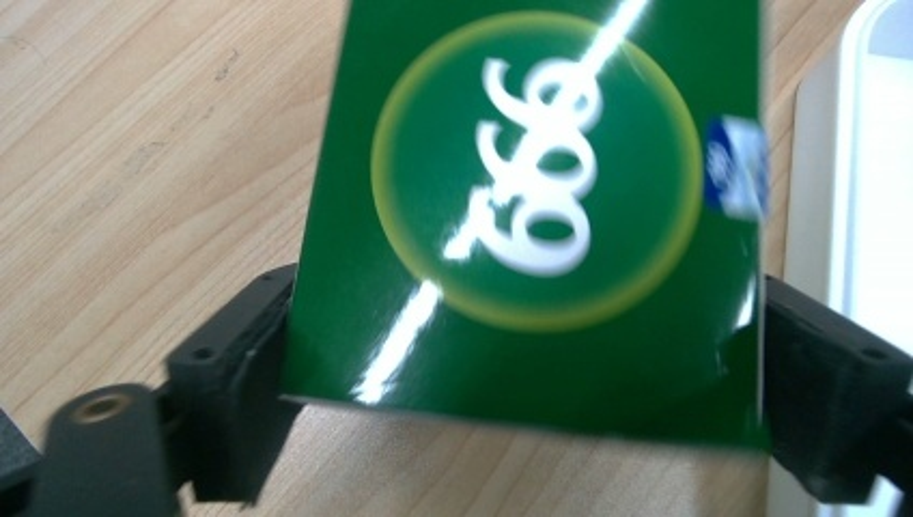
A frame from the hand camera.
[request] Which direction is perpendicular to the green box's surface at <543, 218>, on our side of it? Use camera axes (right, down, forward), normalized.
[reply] [-0.04, -0.12, -0.99]
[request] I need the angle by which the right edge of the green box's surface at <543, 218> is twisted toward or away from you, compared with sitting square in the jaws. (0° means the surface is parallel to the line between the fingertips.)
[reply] 2 degrees toward me.
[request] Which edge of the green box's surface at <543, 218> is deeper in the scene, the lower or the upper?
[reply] The upper edge.
